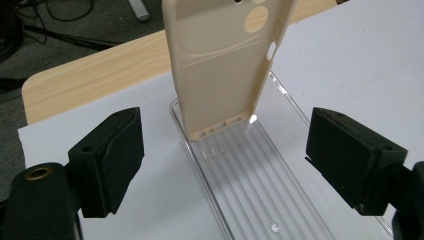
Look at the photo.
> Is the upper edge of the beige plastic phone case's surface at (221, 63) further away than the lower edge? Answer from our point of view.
No.
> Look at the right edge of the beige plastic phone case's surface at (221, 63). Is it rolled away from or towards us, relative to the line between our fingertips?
Away.
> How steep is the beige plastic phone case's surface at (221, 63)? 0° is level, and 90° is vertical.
88 degrees.
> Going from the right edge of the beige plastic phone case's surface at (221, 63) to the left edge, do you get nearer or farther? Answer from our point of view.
Nearer.
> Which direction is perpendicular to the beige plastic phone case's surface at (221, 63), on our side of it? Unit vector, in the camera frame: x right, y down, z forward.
[0.44, 0.79, -0.44]
